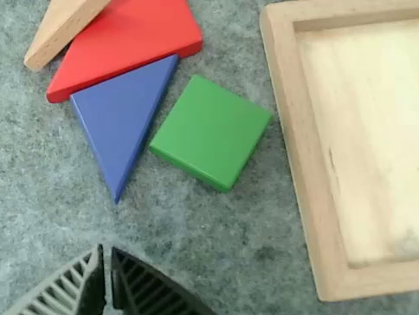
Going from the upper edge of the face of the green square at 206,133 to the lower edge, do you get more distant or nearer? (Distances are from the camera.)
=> nearer
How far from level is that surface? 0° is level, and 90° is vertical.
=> 2°
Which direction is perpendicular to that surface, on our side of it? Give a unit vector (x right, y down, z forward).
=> [0.10, -0.38, -0.92]
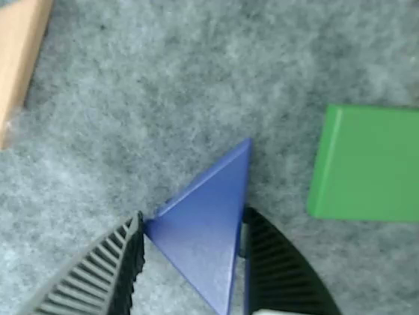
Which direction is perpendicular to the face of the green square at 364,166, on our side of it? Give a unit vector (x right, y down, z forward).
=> [0.05, 0.27, -0.96]
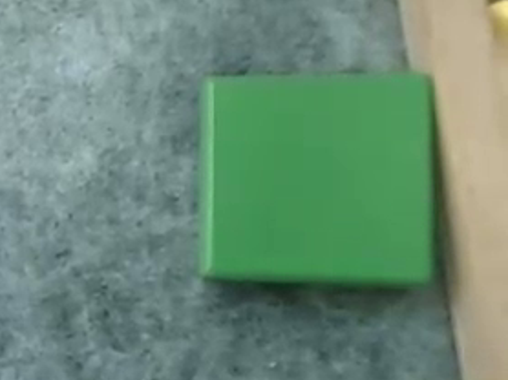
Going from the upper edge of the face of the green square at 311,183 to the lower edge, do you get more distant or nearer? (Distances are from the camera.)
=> nearer
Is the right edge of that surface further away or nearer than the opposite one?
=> further away
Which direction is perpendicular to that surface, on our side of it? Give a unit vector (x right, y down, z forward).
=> [0.18, -0.18, -0.97]
